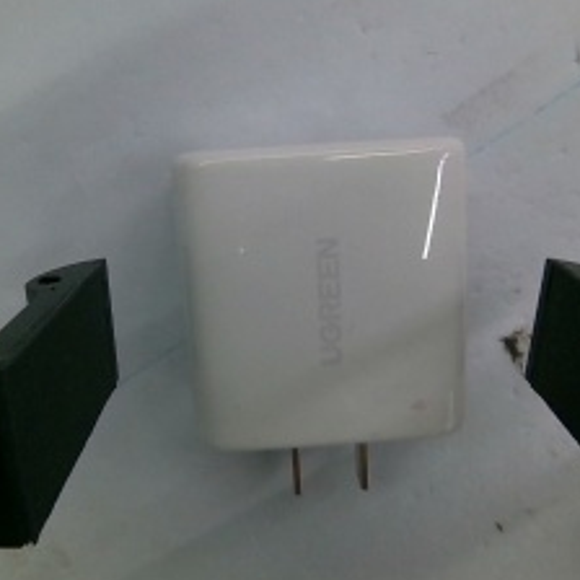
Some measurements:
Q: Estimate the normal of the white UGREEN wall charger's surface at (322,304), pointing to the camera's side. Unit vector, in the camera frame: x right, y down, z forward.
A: (0.06, 0.17, -0.98)
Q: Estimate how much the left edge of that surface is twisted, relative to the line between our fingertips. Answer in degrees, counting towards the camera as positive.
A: 2
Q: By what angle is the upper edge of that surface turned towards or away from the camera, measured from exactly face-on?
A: 12 degrees towards.
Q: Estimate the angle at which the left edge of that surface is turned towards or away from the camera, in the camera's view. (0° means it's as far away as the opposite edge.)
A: 7 degrees towards.
